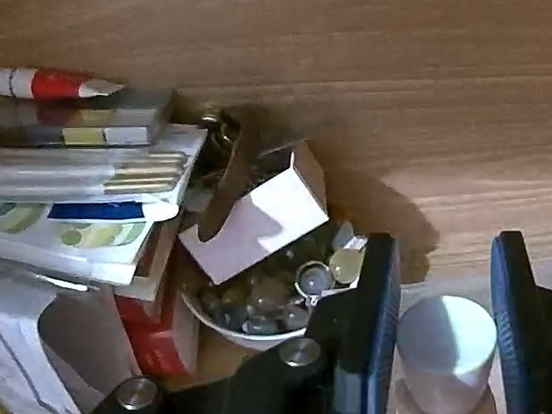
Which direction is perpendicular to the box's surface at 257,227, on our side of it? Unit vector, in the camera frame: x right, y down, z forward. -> (-0.02, 0.43, -0.90)
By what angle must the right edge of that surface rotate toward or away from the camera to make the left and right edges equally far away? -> Turn it away from the camera by 3 degrees
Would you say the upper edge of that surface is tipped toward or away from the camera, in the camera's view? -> Toward the camera
